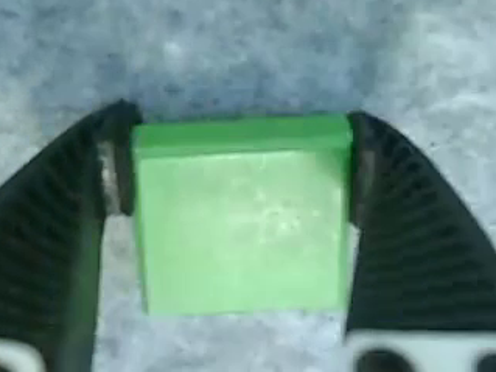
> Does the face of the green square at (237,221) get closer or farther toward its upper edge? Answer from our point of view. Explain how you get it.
Normal (right, down, forward): [0.05, 0.58, -0.82]
Result: closer
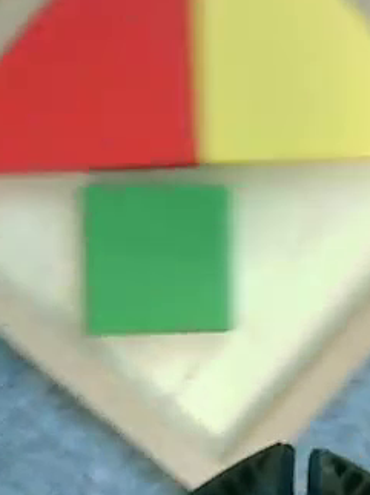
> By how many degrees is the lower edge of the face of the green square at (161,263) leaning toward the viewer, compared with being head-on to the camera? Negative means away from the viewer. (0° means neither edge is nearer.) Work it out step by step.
Normal (right, down, forward): [-0.16, 0.00, -0.99]
Result: -2
